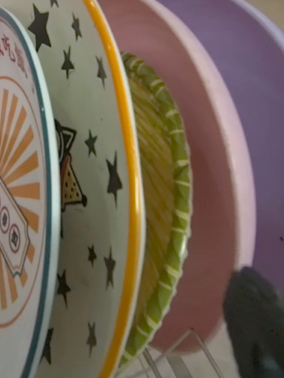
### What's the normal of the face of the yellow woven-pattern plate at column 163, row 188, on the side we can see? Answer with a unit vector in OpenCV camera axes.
[-0.39, -0.09, -0.91]

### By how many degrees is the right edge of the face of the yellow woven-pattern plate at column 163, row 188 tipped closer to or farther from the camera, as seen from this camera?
21° closer

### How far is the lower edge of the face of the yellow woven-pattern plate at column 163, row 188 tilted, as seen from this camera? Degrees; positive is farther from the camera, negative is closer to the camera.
-5

